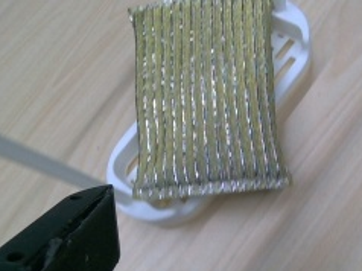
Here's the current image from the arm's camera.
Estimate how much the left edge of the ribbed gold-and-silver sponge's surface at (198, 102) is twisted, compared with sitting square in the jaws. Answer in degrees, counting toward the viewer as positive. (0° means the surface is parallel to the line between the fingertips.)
-4
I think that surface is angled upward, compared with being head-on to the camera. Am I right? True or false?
True.
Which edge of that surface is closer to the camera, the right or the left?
Right.
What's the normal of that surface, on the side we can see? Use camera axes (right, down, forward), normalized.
(-0.23, -0.35, -0.91)
